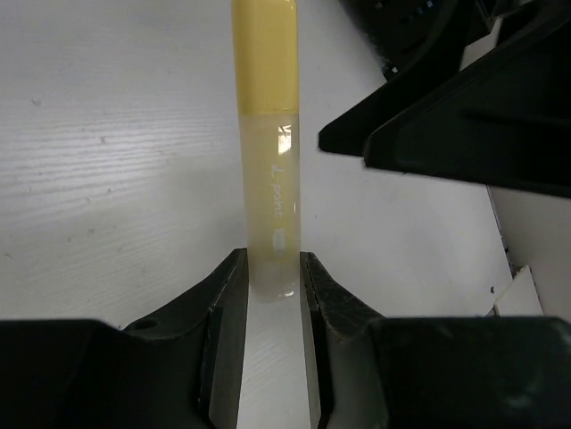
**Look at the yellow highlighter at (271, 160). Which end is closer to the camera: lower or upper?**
the upper end

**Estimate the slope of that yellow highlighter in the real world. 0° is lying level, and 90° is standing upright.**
23°

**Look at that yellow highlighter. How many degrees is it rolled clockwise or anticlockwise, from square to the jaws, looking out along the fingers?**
1° anticlockwise

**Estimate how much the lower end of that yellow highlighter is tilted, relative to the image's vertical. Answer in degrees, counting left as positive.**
-2

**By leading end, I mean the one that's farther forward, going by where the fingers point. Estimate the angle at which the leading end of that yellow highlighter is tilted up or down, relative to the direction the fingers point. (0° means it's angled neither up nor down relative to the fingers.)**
58° up

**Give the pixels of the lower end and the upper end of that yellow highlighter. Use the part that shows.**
(276, 300) and (265, 0)

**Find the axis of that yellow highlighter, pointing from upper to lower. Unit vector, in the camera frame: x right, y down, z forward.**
(0.02, 0.95, 0.31)

